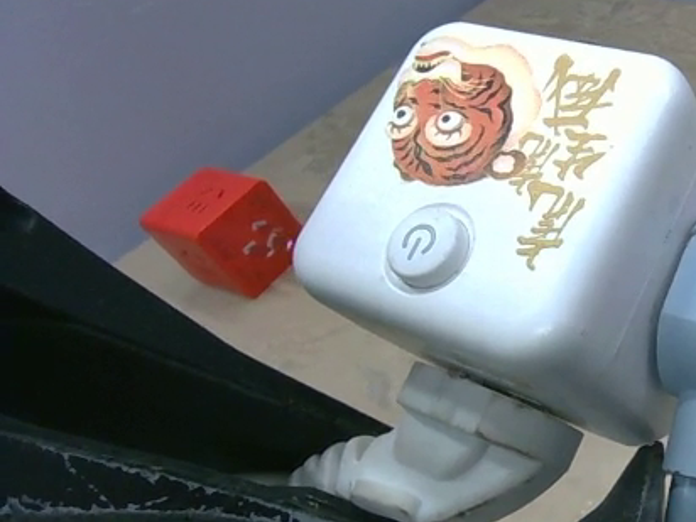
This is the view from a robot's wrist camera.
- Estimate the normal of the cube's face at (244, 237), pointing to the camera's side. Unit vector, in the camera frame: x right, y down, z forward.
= x=0.58, y=0.22, z=-0.79
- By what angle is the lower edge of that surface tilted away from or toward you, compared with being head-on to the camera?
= Away from me by 13 deg
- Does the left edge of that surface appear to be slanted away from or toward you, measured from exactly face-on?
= Toward me
